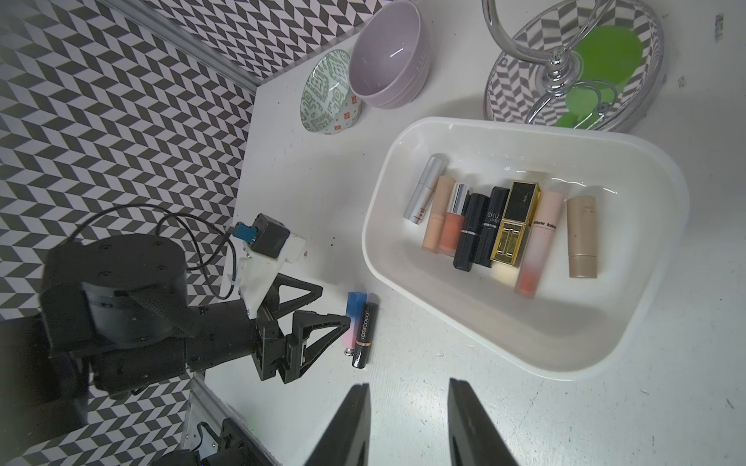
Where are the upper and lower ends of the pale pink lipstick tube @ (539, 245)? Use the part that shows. (555, 192) and (523, 296)
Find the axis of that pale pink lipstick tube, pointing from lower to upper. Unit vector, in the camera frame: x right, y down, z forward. (0.26, -0.96, -0.07)
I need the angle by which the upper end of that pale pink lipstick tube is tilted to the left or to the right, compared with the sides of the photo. 17 degrees to the right
